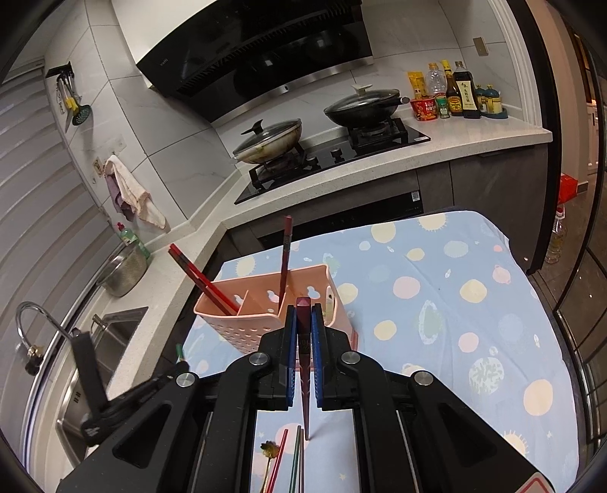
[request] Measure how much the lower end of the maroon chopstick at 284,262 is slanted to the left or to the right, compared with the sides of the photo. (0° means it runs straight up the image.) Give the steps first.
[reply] Ends: lower 280,309; upper 289,215
Result: 6° left
